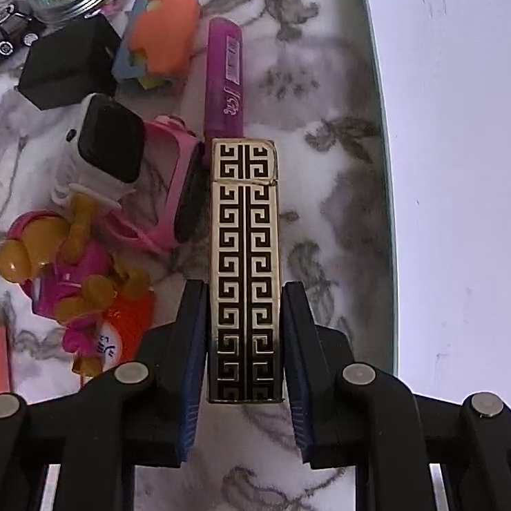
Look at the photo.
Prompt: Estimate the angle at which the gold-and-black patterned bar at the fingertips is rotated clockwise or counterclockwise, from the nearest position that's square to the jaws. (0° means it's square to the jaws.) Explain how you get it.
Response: Ends: upper x=245, y=137; lower x=242, y=404
Axis, lower to upper (right, down, forward): [0.00, -0.95, 0.32]
Fingers: [-0.04, -0.42, 0.91]
Result: clockwise by 1 degree

